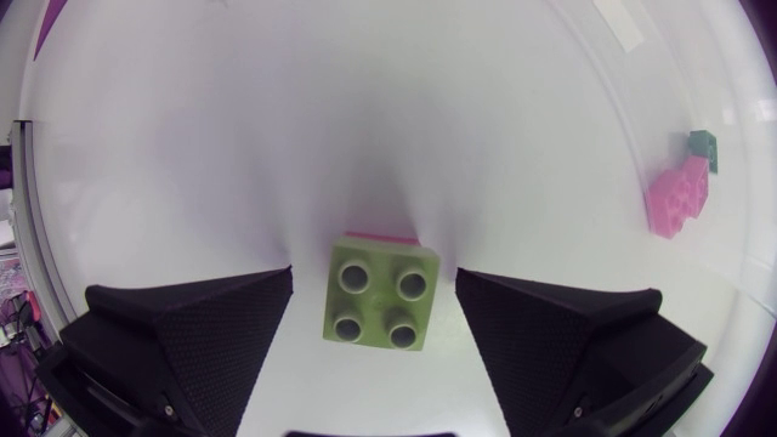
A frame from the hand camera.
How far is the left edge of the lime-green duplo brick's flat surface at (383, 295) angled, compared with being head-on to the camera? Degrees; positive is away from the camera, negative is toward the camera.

2

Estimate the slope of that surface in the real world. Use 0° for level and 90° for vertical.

7 deg

